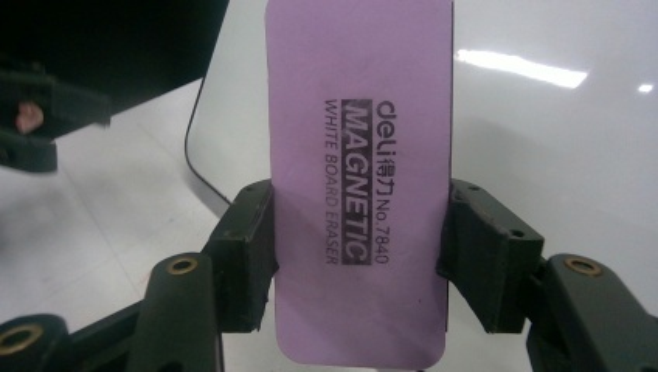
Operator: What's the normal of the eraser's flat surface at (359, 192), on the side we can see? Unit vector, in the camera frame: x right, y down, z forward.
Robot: (-0.12, 0.13, -0.98)
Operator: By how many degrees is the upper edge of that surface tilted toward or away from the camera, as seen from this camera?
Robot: 9° toward
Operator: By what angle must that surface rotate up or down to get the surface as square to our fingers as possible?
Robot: Turn it 10° down
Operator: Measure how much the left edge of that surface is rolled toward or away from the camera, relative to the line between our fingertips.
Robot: 7° away
